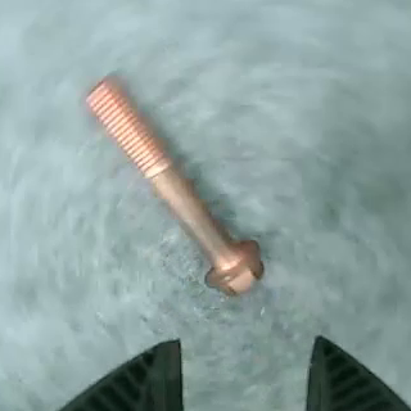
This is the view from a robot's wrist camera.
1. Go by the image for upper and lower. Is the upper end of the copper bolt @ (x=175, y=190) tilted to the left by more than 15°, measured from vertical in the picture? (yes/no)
yes
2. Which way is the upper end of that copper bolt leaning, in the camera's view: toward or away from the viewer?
toward
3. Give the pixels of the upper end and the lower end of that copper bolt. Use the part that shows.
(x=94, y=86) and (x=250, y=288)
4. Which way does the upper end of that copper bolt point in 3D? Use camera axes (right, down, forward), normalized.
x=-0.59, y=-0.77, z=-0.25
